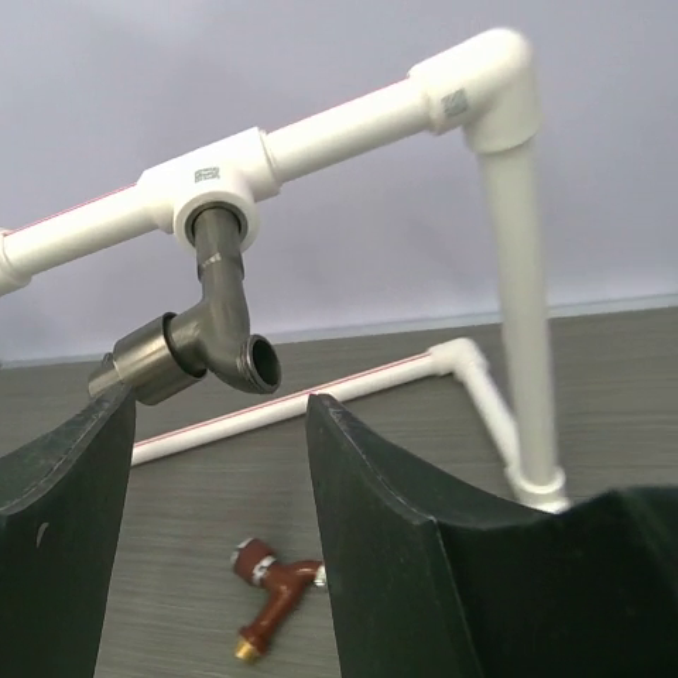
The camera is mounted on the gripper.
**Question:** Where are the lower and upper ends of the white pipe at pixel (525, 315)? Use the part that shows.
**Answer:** (540, 485) and (508, 146)

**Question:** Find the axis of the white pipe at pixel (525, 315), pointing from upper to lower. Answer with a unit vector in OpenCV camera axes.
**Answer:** [0.27, 0.68, 0.68]

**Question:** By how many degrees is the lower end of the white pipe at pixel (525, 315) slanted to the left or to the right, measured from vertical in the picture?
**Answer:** 5 deg right

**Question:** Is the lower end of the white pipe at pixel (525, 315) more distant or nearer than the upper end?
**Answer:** More distant

